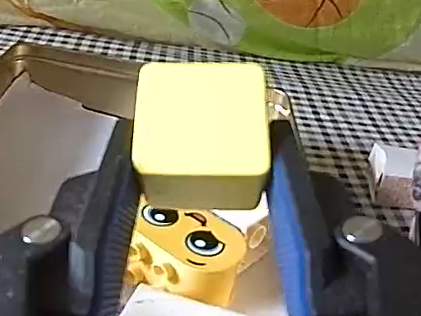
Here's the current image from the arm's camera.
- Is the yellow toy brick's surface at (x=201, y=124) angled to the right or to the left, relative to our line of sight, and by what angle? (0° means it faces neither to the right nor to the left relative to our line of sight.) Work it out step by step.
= Normal (right, down, forward): x=0.00, y=-0.36, z=-0.93
Result: Left by 1°
